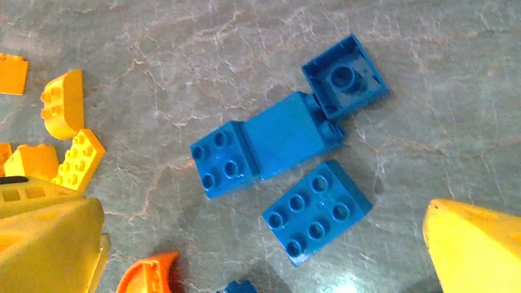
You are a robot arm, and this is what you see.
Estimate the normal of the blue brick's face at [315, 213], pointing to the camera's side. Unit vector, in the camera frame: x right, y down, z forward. x=-0.49, y=0.00, z=-0.87
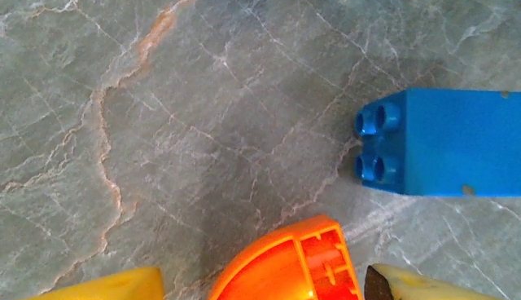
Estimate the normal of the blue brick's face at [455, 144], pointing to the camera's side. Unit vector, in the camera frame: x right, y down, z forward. x=0.09, y=-0.03, z=-1.00
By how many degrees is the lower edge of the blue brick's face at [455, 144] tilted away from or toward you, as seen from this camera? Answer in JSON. {"direction": "toward", "degrees": 3}
